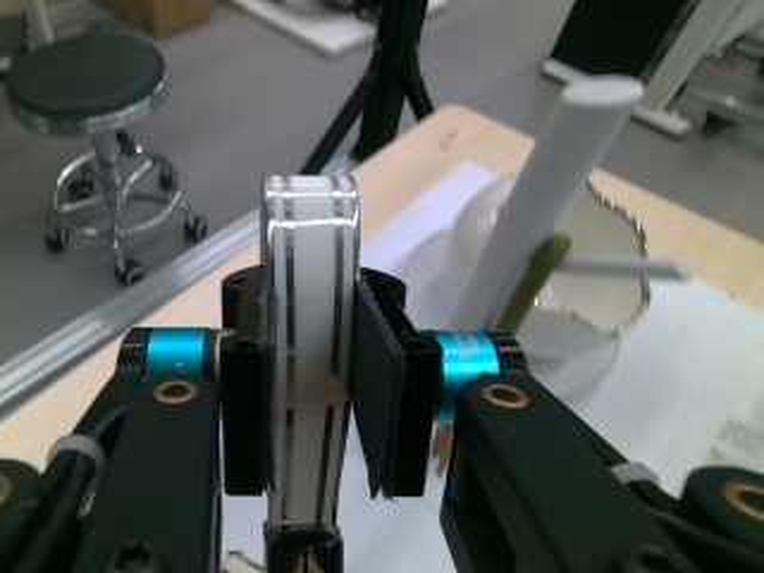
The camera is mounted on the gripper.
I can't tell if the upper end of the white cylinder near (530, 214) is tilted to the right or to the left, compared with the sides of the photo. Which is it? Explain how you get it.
Ends: upper (613, 72); lower (460, 334)
Result: Right
